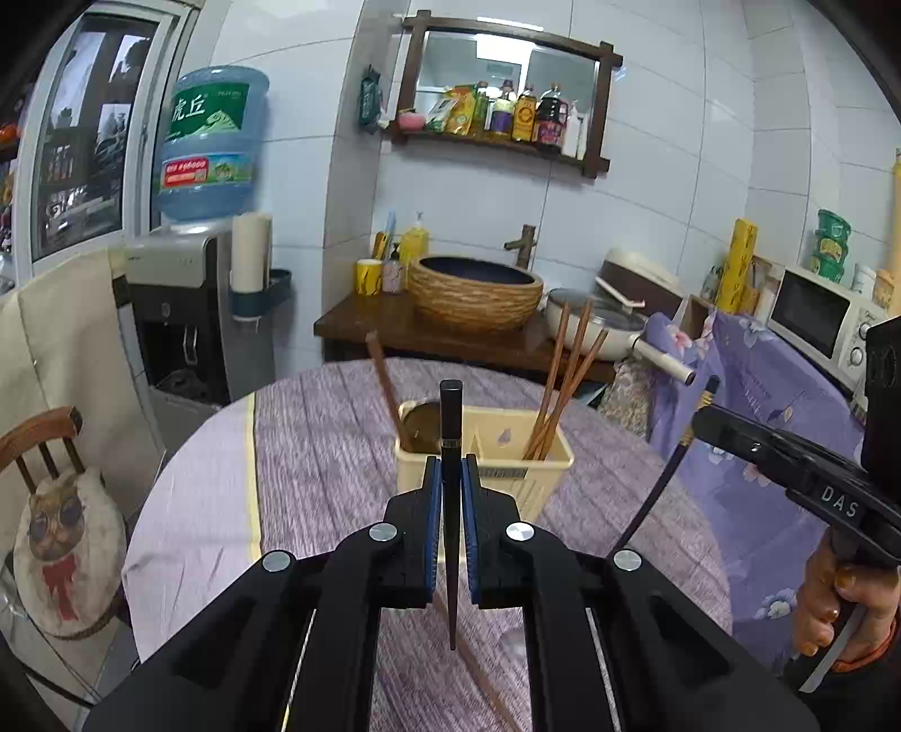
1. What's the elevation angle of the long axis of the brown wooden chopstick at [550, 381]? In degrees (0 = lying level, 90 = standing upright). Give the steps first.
Ends: upper [568, 302]; lower [528, 459]
Axis, lower to upper (right, down, forward): (0.25, -0.97, 0.00)
Up: (0.15, -0.88, -0.45)
Result: 63°
